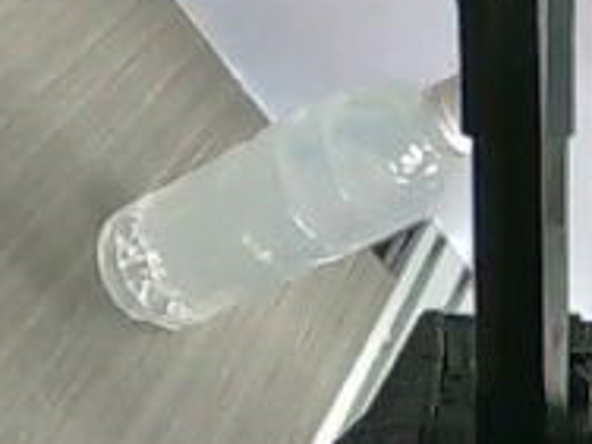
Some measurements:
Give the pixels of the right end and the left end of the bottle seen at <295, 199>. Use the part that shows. <472, 110> and <109, 292>
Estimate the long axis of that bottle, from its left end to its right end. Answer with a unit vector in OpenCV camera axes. (0.73, -0.36, -0.58)
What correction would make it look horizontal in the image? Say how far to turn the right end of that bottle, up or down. turn it 27° down
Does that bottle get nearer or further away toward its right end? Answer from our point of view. nearer
